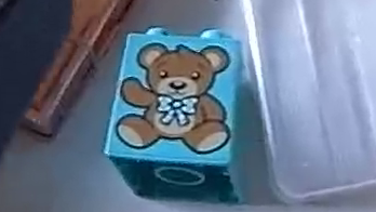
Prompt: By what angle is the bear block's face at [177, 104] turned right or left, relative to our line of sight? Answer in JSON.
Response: {"direction": "left", "degrees": 11}

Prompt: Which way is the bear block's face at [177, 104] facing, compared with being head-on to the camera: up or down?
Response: up

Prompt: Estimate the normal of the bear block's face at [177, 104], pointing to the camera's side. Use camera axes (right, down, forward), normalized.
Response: x=-0.16, y=-0.44, z=-0.88

